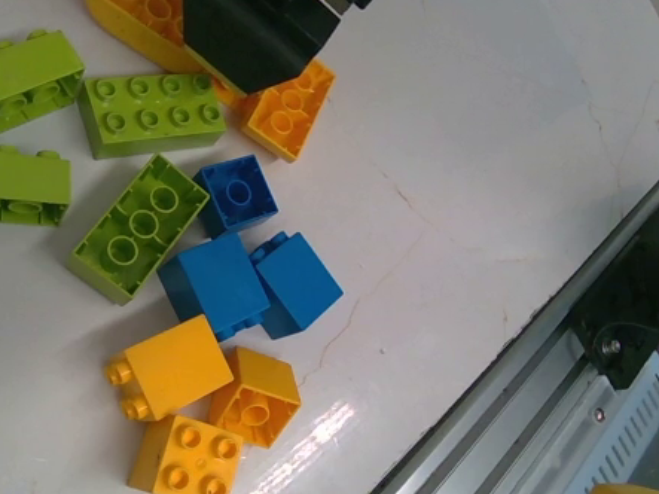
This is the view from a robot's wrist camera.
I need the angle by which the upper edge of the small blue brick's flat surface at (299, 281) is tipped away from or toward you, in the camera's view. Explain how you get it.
Normal (right, down, forward): x=0.55, y=-0.26, z=-0.80
Result: 14° away

